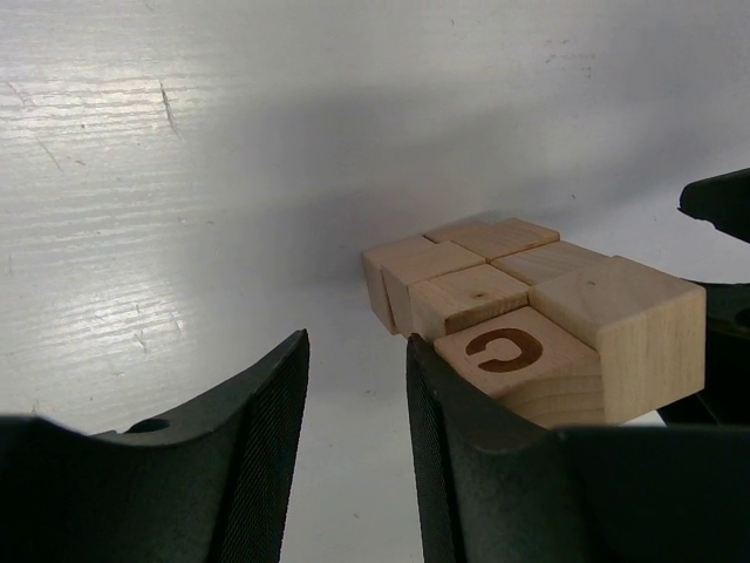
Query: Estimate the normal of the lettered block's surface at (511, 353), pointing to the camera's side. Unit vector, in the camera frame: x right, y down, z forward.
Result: (-0.25, -0.88, -0.41)
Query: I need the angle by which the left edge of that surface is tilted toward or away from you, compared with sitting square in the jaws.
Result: 15° away
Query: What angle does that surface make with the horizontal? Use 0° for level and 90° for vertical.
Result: 88°
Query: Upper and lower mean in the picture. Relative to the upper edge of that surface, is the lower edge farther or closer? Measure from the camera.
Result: closer
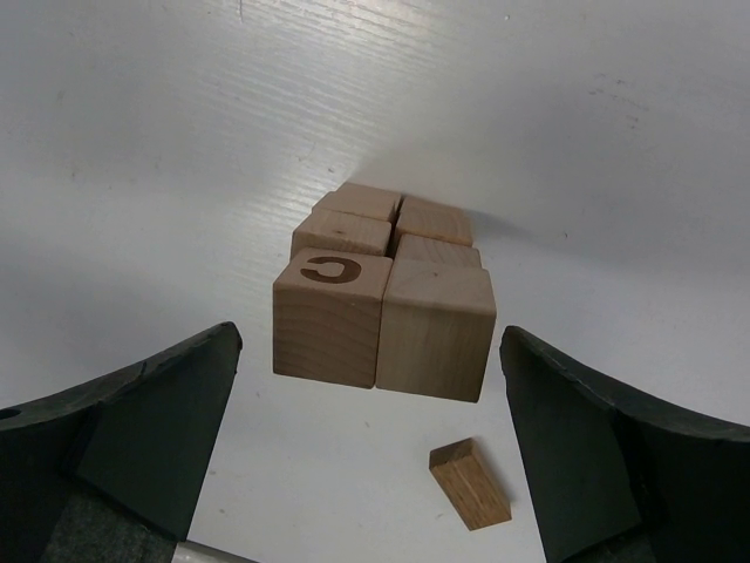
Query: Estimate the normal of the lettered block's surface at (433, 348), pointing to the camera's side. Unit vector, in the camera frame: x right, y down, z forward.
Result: (-0.12, 0.40, -0.91)
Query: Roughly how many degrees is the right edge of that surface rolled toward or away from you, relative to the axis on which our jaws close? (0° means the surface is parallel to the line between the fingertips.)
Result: 5° toward
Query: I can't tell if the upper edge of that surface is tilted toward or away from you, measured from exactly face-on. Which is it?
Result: toward
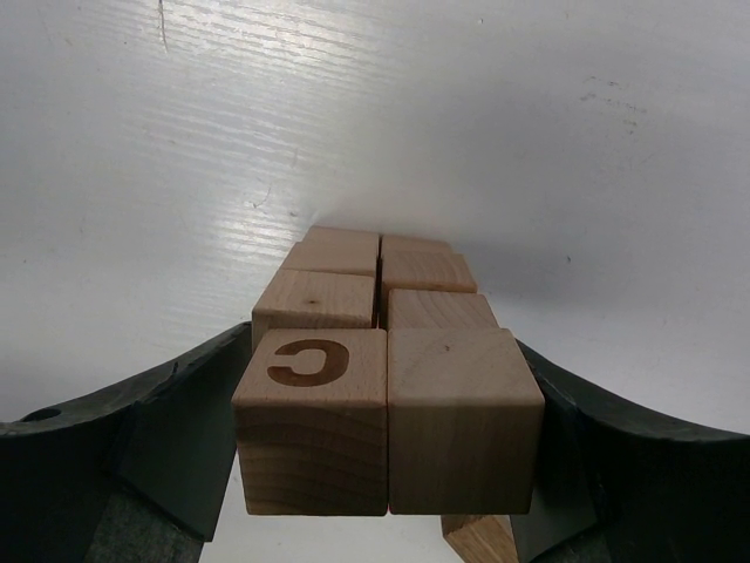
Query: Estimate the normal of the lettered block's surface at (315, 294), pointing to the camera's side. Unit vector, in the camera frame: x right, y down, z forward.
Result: (0.05, -0.92, -0.38)
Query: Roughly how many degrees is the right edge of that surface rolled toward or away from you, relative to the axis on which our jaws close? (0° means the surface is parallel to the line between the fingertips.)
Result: 4° away
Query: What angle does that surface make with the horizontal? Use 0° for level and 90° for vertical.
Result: 89°
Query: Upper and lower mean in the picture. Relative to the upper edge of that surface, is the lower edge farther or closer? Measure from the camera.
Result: closer
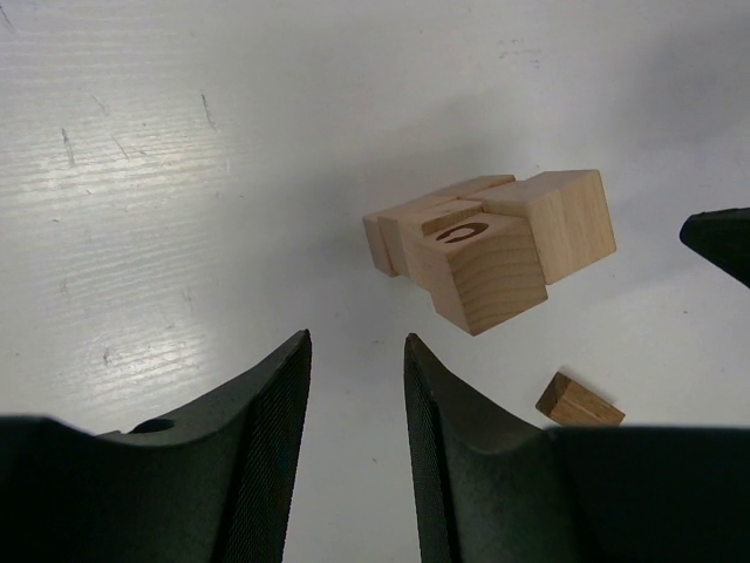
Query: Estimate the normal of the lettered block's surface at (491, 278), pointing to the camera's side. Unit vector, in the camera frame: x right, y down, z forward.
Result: (0.24, 0.20, -0.95)
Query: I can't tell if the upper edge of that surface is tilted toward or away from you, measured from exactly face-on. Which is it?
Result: toward
